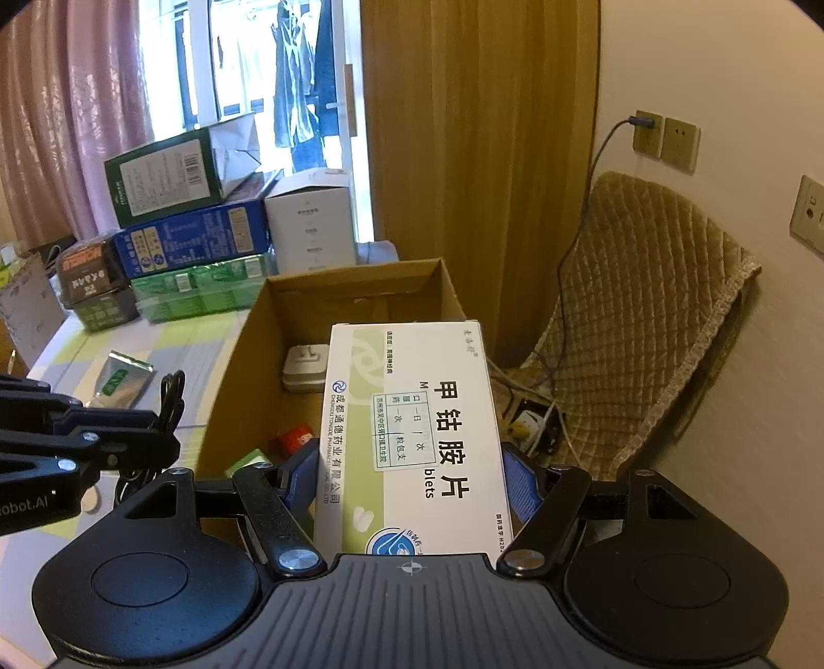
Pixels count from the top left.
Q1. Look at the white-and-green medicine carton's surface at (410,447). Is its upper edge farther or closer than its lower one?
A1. farther

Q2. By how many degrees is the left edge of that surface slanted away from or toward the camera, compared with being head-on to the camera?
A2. 0 degrees

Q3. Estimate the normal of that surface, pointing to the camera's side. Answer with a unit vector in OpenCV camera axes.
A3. [0.00, -0.65, -0.76]

